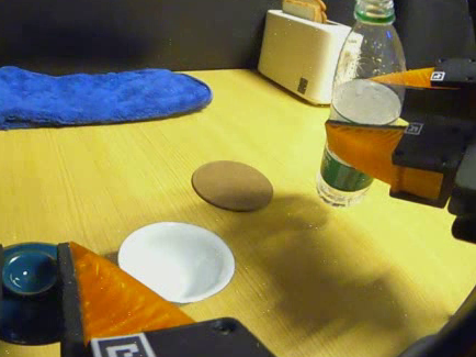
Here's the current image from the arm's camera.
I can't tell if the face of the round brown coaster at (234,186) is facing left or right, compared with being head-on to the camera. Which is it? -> Right.
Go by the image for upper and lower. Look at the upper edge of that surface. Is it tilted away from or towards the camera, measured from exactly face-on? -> Away from the camera.
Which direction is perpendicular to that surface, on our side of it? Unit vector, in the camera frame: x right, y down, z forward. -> (0.25, -0.80, -0.55)
